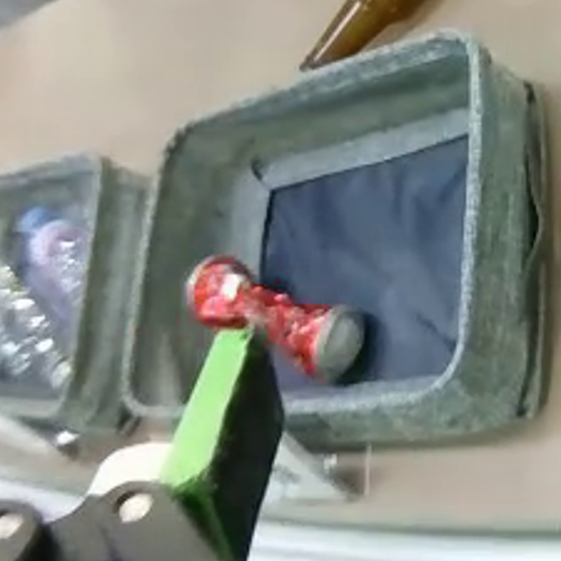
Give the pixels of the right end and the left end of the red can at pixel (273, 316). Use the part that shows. (359, 354) and (189, 276)
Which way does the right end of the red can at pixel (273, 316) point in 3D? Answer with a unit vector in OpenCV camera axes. (0.70, 0.29, -0.66)
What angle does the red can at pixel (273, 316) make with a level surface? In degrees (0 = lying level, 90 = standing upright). 7 deg.
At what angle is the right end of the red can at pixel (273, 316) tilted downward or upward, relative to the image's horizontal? Downward by 25 deg.
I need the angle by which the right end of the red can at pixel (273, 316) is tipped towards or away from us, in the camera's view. Towards us by 41 deg.
